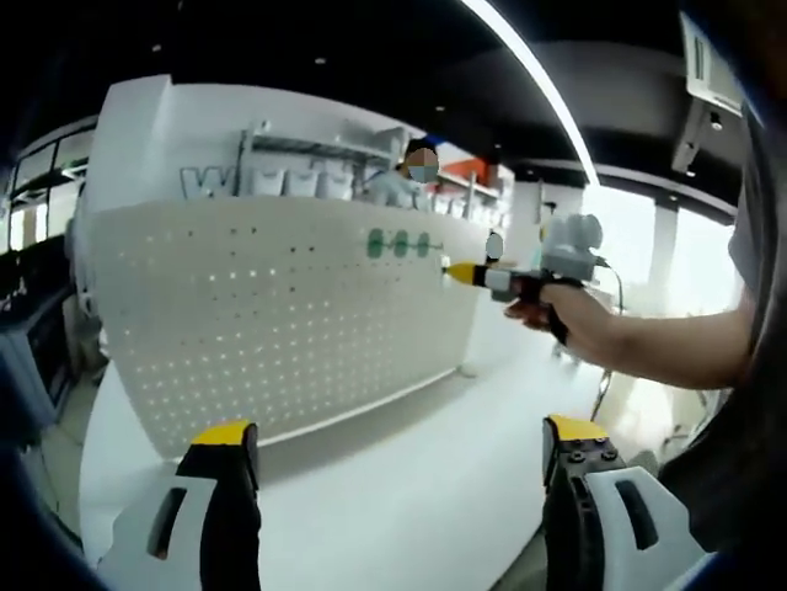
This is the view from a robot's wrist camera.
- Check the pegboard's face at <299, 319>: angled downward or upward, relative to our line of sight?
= Down
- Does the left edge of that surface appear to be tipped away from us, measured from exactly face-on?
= No
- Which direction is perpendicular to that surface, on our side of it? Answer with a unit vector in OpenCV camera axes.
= (0.63, 0.28, -0.73)
